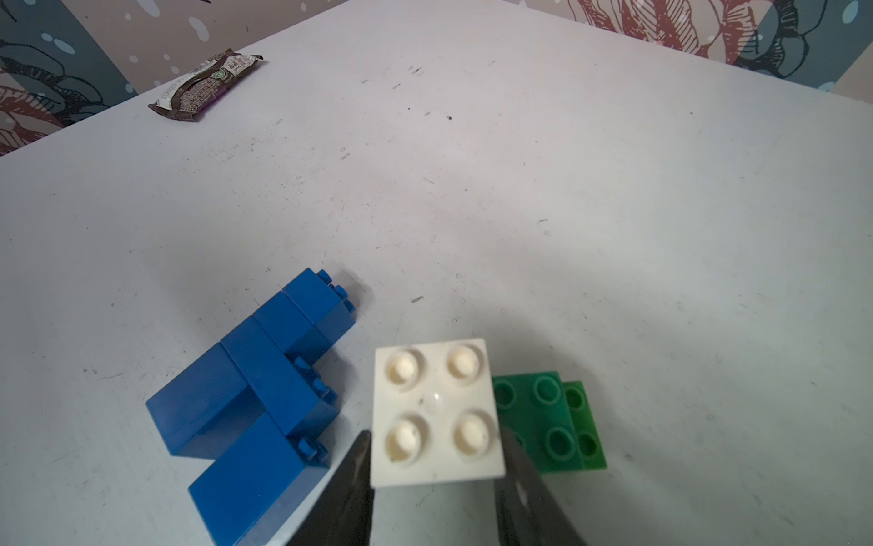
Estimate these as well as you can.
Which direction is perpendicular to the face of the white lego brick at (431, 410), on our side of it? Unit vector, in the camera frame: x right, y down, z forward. (-0.05, -0.51, -0.86)
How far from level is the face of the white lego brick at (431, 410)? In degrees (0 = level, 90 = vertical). 2°
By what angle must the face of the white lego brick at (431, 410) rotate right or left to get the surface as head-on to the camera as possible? turn it right by 4°
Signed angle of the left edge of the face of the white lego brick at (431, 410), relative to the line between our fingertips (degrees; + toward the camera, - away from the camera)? -3
